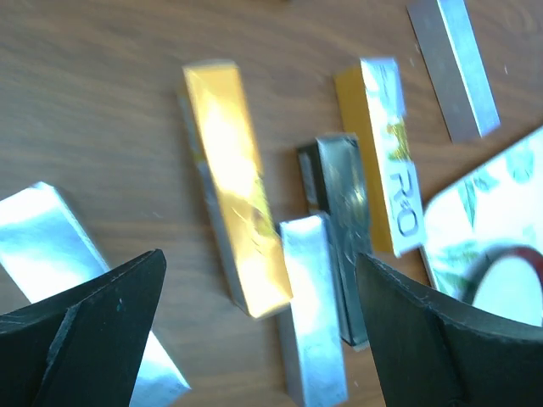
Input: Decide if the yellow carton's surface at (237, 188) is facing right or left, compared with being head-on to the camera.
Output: Right.
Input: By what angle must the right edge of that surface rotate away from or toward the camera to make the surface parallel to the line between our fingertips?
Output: Turn it toward the camera by 24 degrees.
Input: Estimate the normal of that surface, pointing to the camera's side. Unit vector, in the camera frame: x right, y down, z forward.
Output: [0.41, 0.00, -0.91]
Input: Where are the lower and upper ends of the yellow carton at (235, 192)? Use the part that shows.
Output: (267, 315) and (202, 62)
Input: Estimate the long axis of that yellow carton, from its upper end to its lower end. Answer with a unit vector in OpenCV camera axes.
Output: [0.23, 0.97, 0.11]
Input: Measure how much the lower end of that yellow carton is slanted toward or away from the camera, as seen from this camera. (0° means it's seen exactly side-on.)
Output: Away from the camera by 3 degrees.
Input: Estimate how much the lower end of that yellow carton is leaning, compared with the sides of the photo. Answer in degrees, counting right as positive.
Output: 14
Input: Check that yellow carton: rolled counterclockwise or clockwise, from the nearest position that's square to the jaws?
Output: Counterclockwise.
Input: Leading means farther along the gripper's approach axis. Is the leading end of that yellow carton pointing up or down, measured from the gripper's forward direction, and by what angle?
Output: Up by 49 degrees.
